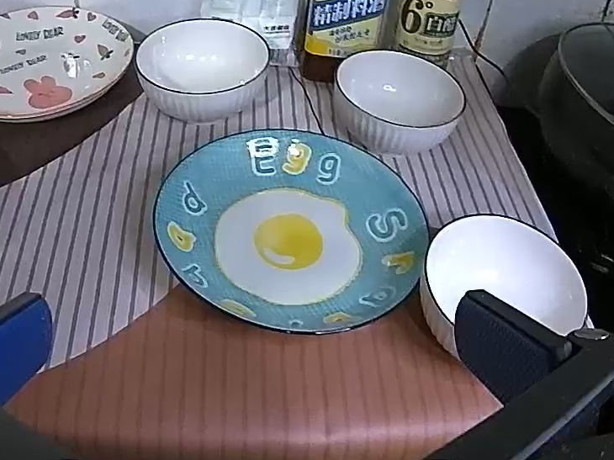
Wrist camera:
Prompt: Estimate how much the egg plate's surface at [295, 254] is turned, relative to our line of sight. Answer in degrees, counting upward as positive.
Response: 40

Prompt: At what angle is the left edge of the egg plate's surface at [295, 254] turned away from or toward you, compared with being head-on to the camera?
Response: toward by 9 degrees

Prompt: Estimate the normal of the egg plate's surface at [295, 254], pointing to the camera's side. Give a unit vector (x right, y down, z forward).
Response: (0.13, -0.67, -0.73)

